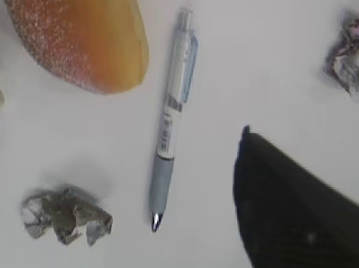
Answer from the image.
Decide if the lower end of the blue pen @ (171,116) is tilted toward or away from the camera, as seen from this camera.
away from the camera

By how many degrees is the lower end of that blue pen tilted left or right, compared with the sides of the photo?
left by 10 degrees

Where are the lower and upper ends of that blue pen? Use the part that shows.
(151,231) and (191,10)

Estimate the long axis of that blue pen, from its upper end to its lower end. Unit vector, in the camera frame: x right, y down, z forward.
(-0.18, 0.92, 0.35)

